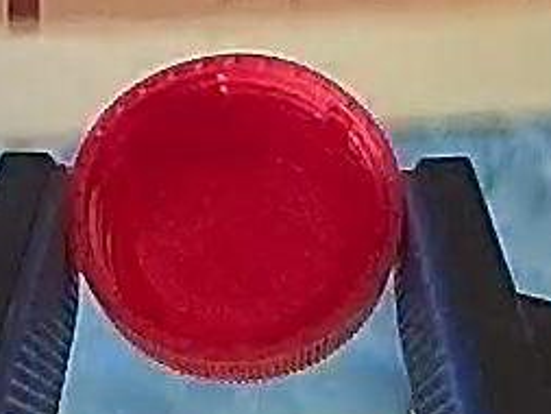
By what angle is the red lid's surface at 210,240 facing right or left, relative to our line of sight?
right by 1°
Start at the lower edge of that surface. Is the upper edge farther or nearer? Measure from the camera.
farther
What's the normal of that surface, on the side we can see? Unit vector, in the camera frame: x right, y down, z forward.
x=0.05, y=-0.35, z=-0.94
